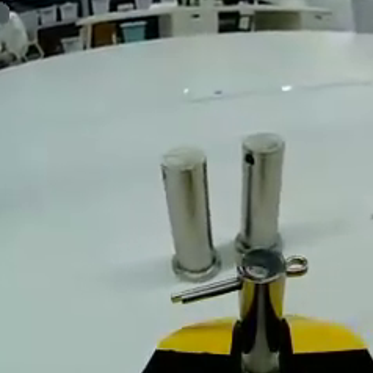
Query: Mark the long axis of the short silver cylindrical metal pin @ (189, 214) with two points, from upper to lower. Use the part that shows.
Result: (181, 147) and (198, 280)
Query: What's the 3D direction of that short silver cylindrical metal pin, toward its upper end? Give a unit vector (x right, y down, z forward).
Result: x=-0.10, y=-0.85, z=-0.52
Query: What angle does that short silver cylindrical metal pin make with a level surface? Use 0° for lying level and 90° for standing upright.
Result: 88°
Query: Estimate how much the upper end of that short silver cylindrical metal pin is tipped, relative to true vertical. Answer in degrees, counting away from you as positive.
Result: 1
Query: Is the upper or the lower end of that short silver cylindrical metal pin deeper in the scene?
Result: The lower end
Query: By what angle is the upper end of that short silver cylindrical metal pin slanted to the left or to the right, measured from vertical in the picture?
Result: To the left by 8°
